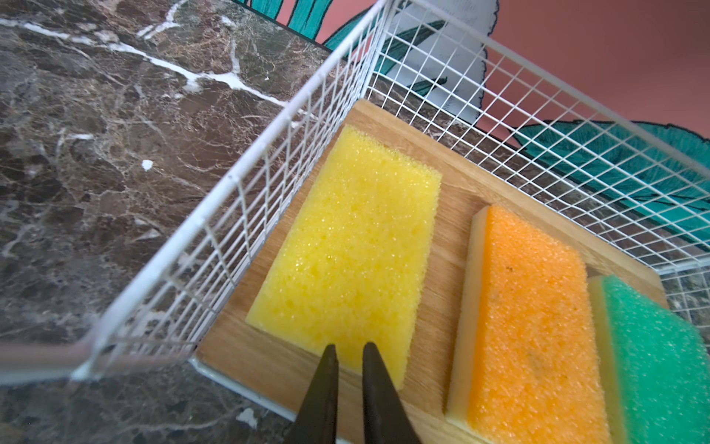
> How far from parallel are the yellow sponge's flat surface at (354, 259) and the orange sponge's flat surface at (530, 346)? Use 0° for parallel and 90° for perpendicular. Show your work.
Normal (right, down, forward): [0.28, -0.34, -0.90]
Other normal: [0.30, -0.41, -0.86]
Result: 4°
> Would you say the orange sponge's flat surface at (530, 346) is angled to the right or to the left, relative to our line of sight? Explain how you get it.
Normal (right, down, forward): [0.30, -0.41, -0.86]
Result: Right
